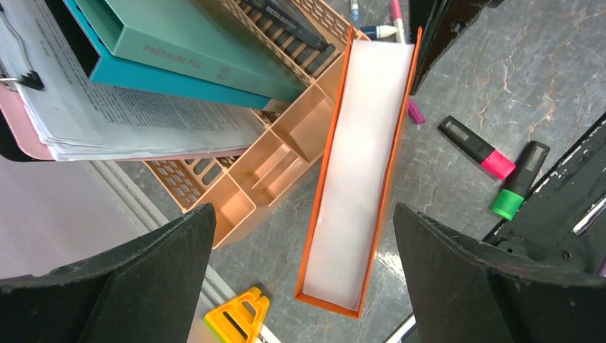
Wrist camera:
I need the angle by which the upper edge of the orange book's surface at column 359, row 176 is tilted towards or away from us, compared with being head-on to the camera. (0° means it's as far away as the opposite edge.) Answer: 1° away
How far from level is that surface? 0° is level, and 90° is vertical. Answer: 4°
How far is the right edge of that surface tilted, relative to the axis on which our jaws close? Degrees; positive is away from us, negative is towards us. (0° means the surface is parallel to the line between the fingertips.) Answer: -17
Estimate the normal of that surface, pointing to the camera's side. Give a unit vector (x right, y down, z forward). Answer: [-0.31, -0.03, -0.95]
